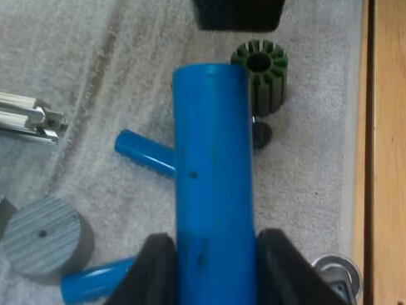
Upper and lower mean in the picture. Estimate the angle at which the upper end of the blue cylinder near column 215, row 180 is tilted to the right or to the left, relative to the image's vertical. 2 deg left
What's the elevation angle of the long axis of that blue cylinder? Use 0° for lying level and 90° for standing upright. 25 deg
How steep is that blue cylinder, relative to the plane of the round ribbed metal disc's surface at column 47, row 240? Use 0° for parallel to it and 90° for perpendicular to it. 24 deg
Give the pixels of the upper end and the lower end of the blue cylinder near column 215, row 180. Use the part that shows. column 210, row 64 and column 220, row 304
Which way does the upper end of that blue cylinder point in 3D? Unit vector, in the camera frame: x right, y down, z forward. [-0.04, -1.00, 0.03]
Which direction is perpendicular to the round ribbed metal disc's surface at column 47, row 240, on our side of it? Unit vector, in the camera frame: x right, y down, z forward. [-0.09, -0.42, -0.90]
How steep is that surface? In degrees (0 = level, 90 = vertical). 1 deg
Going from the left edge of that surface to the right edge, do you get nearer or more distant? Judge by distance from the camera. Nearer
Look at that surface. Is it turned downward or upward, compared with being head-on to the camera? Up
